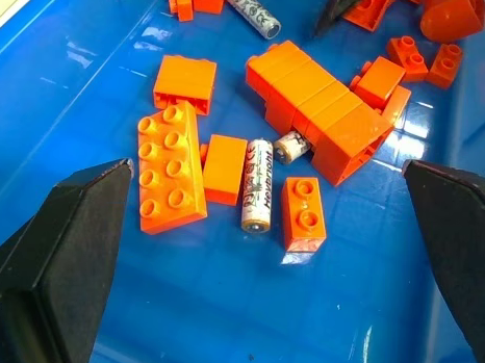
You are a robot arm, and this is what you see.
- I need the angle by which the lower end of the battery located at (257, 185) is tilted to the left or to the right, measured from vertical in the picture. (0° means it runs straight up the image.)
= 2° left
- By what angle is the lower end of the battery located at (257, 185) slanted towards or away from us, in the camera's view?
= 28° towards
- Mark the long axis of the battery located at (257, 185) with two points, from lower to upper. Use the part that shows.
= (255, 232) and (259, 139)
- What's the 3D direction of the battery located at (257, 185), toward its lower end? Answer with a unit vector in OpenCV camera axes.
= [-0.05, 0.88, -0.47]
